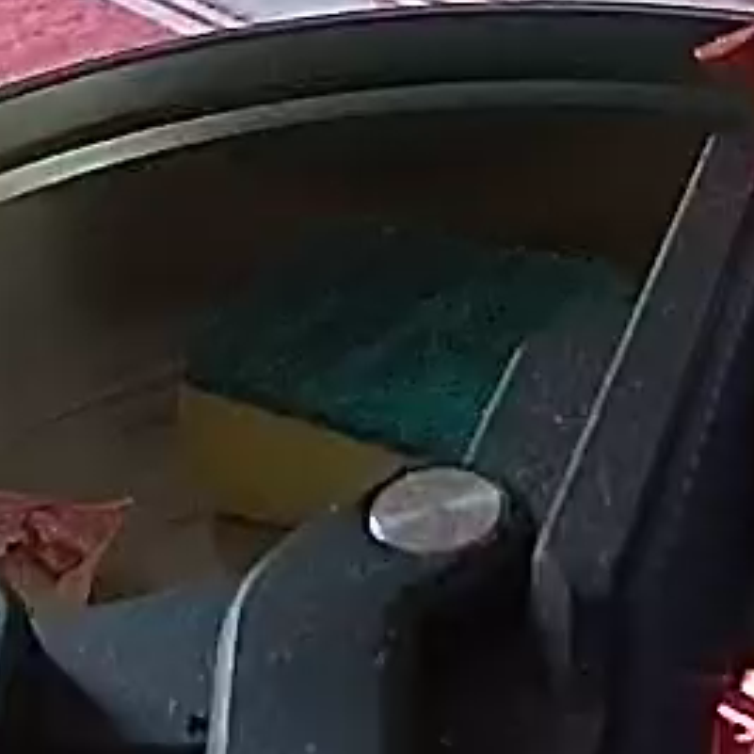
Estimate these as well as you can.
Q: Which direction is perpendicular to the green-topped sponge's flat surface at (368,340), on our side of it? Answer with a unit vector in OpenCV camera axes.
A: (-0.24, -0.74, -0.62)
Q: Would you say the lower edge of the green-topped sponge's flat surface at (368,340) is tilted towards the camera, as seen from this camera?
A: yes
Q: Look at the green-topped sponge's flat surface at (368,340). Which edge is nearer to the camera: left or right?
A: right
